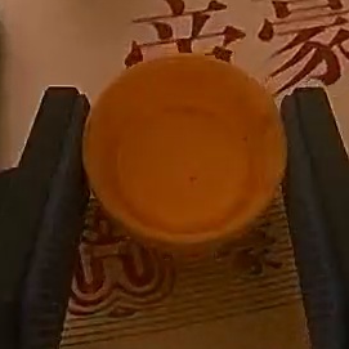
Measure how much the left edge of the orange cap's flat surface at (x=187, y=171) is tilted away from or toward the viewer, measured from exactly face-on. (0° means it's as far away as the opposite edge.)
5° toward

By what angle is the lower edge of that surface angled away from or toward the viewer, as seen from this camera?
12° toward

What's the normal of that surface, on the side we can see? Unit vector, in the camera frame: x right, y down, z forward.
[0.07, -0.21, -0.98]

